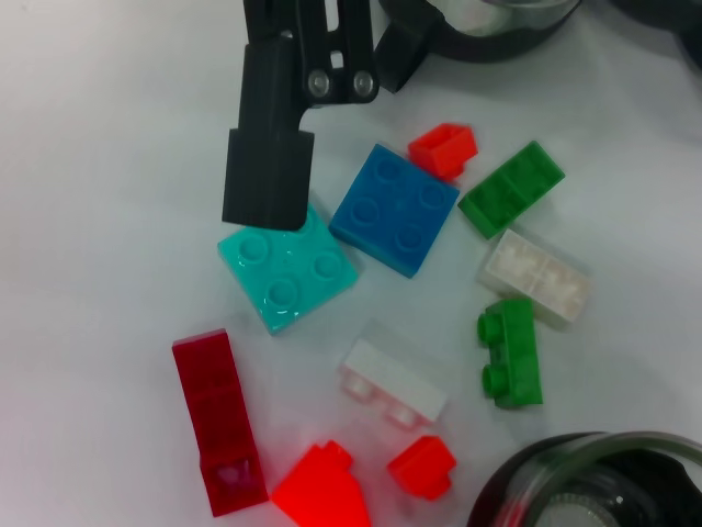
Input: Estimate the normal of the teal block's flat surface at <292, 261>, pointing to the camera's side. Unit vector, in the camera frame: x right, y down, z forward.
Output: x=0.16, y=-0.19, z=-0.97
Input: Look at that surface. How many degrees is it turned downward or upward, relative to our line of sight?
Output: Upward by 11°
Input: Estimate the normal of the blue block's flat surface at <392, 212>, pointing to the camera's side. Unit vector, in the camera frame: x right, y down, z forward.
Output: x=0.14, y=-0.23, z=-0.96
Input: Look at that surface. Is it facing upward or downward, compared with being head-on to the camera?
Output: Upward
